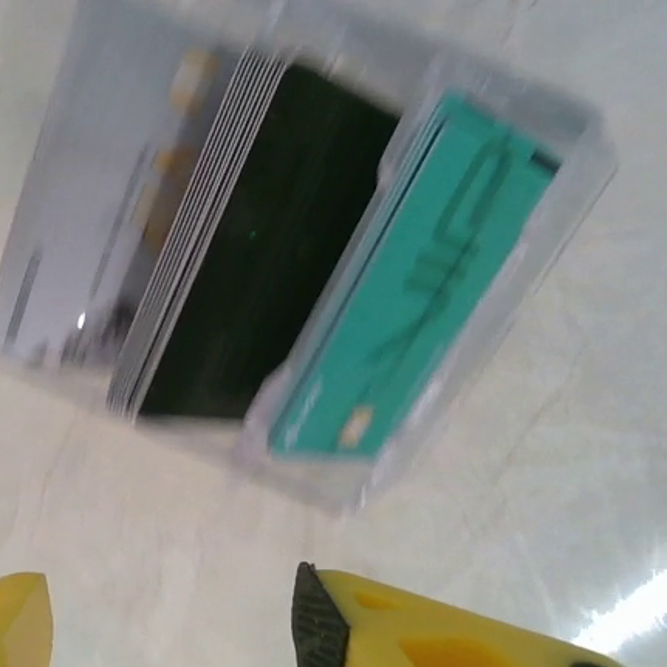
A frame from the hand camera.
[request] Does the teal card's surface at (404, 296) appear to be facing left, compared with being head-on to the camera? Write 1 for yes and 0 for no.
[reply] 0
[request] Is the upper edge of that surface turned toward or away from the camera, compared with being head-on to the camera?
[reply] Toward
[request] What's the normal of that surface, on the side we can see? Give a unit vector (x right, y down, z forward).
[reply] x=0.59, y=0.47, z=-0.66
